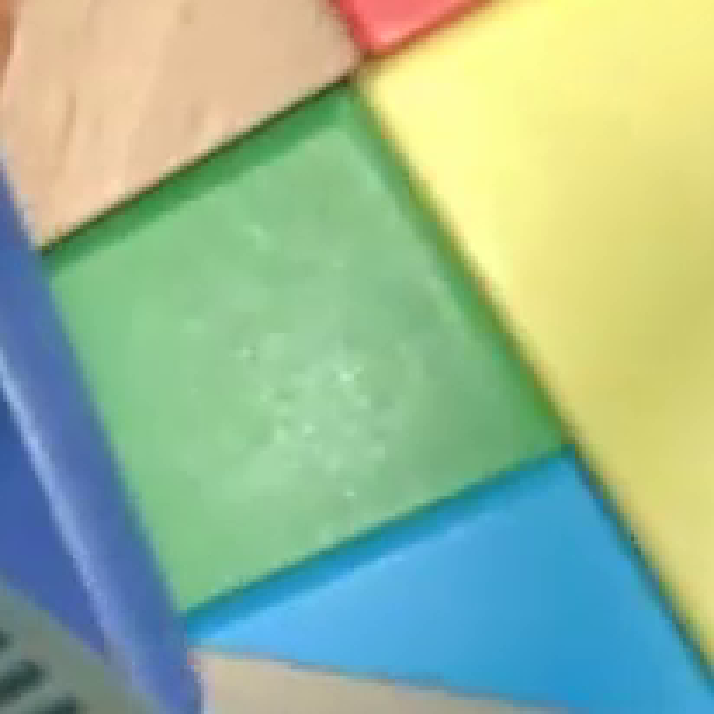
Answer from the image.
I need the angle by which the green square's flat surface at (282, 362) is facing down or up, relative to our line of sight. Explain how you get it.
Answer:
Normal (right, down, forward): [0.26, 0.52, -0.81]
Result: 32° down
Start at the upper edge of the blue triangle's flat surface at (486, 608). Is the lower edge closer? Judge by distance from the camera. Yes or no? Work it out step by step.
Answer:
Normal (right, down, forward): [0.25, 0.53, -0.81]
Result: no
